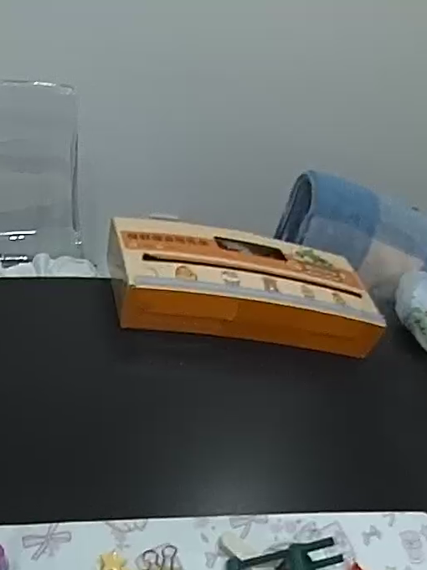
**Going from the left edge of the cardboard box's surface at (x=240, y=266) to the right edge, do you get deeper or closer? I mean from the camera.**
Deeper

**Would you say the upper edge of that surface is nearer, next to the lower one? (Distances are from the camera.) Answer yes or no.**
No

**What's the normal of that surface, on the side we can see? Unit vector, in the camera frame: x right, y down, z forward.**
x=0.30, y=-0.75, z=-0.59

